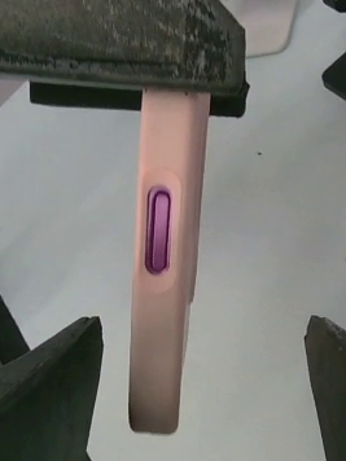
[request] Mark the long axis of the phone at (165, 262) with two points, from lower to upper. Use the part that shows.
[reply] (153, 432) and (178, 90)
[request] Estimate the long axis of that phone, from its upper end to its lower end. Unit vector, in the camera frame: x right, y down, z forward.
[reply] [-0.08, 0.99, 0.10]
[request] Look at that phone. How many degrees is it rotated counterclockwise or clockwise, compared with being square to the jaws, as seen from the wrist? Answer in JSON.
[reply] {"direction": "clockwise", "degrees": 7}
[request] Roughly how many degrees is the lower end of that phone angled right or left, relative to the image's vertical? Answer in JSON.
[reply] {"direction": "left", "degrees": 4}
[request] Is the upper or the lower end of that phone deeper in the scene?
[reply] lower
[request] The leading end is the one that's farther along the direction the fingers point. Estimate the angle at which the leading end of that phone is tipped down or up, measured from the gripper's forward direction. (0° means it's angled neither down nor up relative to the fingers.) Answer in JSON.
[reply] {"direction": "up", "degrees": 49}
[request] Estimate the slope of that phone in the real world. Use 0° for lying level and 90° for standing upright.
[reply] 30°
